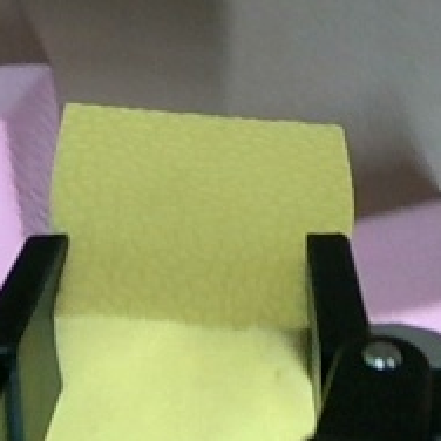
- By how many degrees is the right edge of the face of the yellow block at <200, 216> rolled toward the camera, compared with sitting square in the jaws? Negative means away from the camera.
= -7
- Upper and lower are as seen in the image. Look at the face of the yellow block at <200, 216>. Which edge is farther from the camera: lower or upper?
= The upper edge
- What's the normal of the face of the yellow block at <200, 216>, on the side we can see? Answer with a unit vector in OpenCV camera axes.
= x=0.10, y=-0.70, z=-0.71
